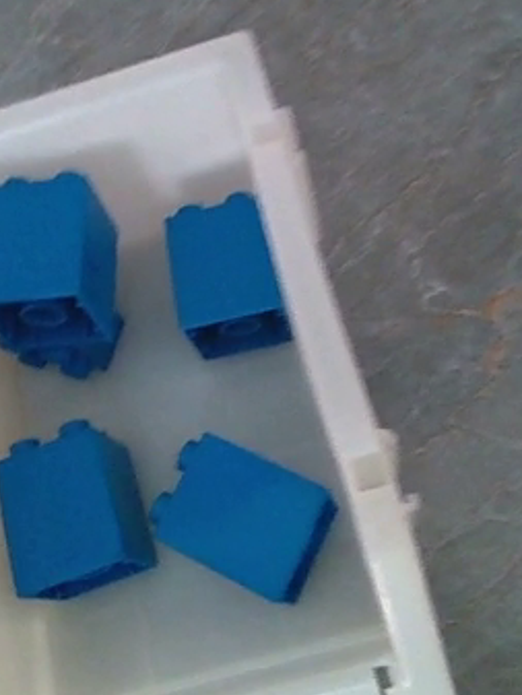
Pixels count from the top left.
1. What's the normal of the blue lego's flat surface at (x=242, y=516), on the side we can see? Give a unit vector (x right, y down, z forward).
(-0.17, -0.30, -0.94)
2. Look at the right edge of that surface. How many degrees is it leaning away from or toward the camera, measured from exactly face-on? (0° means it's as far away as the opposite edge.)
11 degrees toward
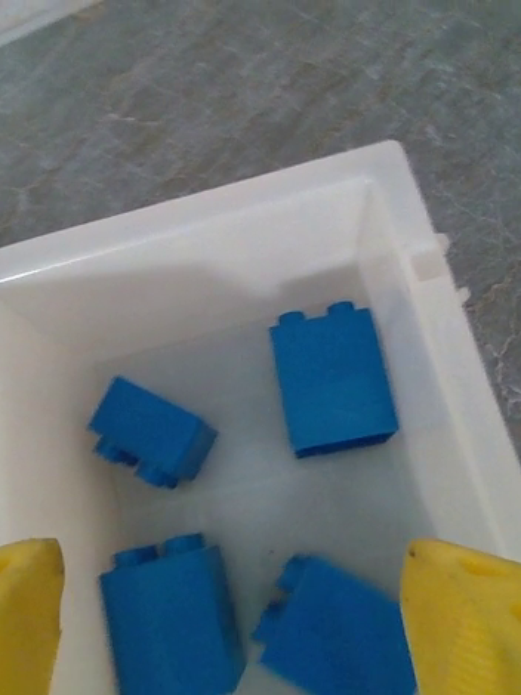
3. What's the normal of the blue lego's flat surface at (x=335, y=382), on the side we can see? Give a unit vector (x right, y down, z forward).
(-0.11, -0.27, -0.96)
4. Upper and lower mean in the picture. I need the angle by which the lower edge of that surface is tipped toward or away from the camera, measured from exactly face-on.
12 degrees toward
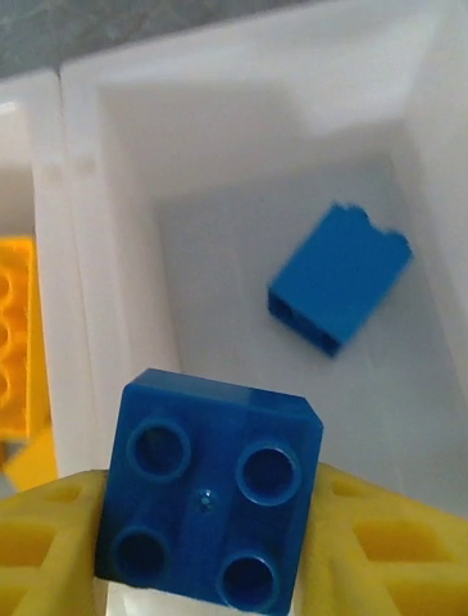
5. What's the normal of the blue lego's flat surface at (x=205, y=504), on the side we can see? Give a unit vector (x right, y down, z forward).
(-0.06, -0.07, -1.00)
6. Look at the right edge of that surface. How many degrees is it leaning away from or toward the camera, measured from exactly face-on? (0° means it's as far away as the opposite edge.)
7 degrees toward
